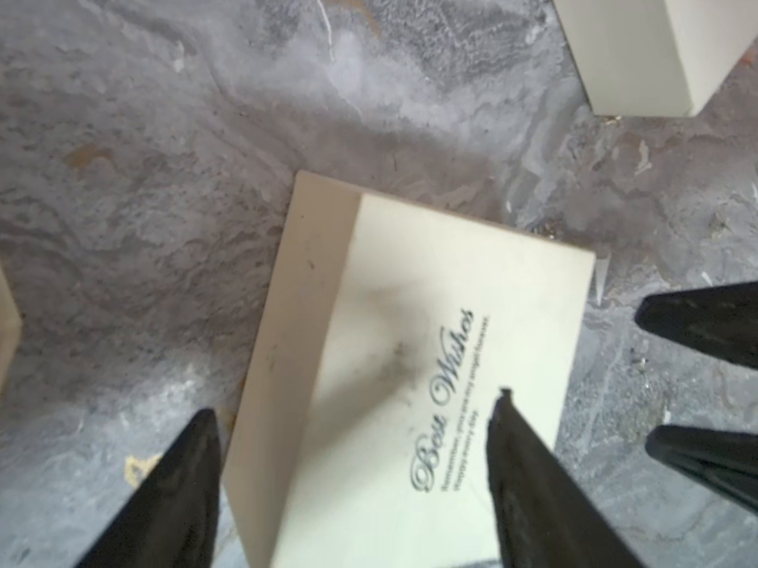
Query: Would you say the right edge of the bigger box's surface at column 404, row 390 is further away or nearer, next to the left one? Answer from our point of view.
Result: Further away.
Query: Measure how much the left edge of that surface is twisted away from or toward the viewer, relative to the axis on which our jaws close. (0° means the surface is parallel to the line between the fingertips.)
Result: 26° toward.
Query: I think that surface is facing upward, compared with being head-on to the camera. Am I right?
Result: Nope.
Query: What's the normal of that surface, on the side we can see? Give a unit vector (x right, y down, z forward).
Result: [0.48, 0.31, -0.82]
